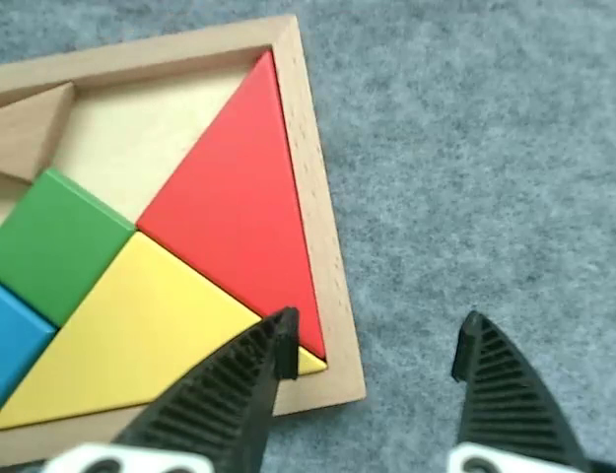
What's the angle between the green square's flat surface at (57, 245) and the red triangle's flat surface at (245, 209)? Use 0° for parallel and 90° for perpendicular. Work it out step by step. Normal (right, down, forward): [-0.06, -0.15, -0.99]
Other normal: [-0.04, -0.15, -0.99]
Result: 1°
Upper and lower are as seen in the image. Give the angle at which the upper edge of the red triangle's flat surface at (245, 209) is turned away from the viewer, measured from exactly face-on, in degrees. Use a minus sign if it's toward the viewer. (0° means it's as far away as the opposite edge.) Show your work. Normal (right, down, forward): [-0.04, -0.15, -0.99]
Result: 13
